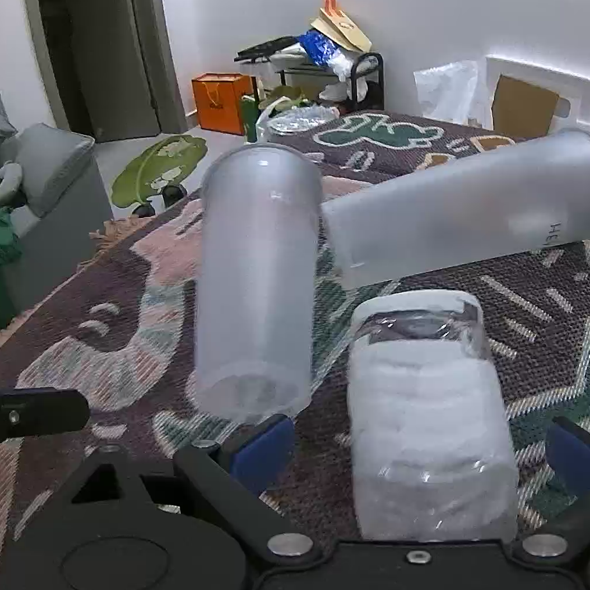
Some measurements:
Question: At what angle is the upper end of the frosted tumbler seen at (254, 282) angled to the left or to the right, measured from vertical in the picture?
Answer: 2 degrees right

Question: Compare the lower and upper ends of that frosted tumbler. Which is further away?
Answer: Upper

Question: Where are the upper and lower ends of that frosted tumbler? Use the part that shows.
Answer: (265, 143) and (254, 421)

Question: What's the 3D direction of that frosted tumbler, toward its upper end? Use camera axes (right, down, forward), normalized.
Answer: (-0.02, -0.85, 0.52)

